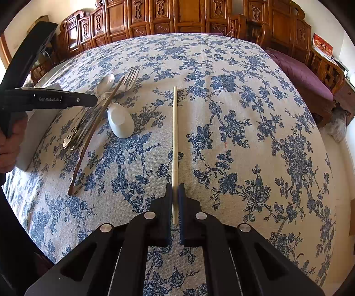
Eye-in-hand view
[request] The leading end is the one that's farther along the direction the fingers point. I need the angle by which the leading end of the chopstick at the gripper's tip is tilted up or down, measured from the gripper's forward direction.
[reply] up by 45°
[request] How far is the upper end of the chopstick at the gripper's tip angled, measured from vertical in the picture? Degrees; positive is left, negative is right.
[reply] 0
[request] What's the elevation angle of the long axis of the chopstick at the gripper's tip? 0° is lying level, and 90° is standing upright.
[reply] 0°
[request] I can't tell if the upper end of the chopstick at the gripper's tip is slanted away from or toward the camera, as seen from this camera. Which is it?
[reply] away
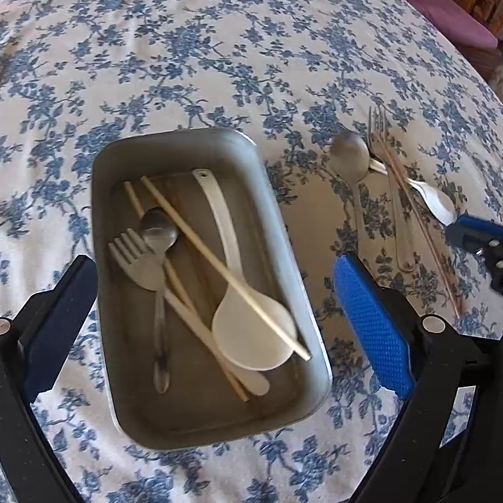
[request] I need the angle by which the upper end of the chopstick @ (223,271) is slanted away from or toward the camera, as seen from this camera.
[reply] away by 22°
